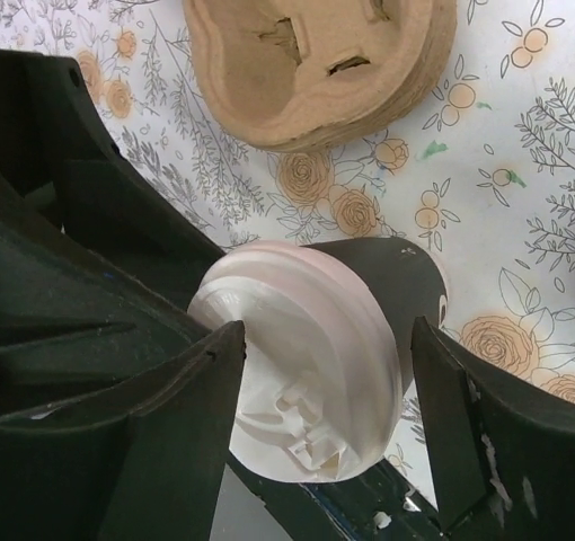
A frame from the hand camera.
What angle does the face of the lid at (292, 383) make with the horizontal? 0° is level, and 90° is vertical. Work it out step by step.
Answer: Normal (right, down, forward): (-0.56, 0.25, -0.79)
Up: (-0.59, 0.23, -0.77)
Result: 2 degrees
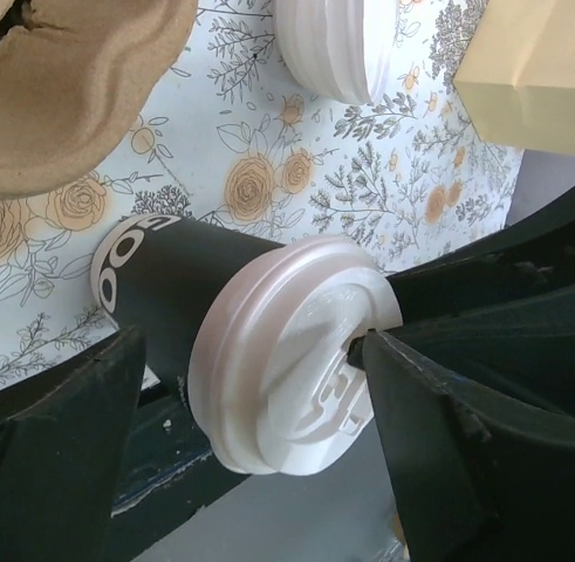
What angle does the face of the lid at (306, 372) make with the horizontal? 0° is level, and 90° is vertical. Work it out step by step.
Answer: Normal (right, down, forward): (0.72, 0.27, -0.64)
Up: (0.73, 0.32, -0.61)
Result: 3 degrees
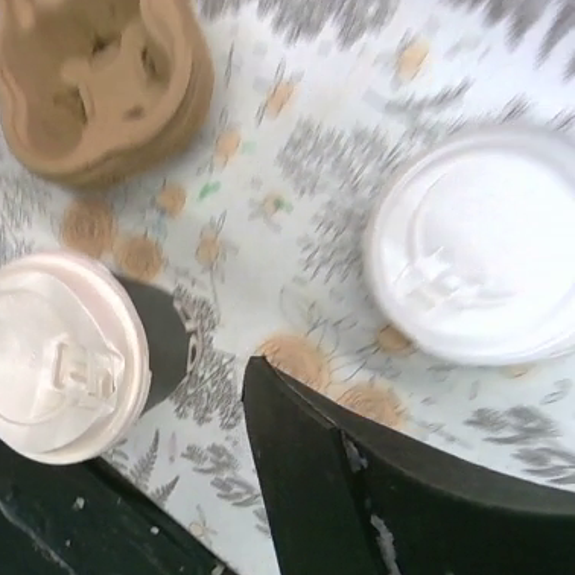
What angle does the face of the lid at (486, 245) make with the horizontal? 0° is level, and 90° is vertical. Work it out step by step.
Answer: Normal (right, down, forward): (0.06, 0.06, -1.00)
Up: (-0.22, -0.01, -0.97)
Result: 17 degrees
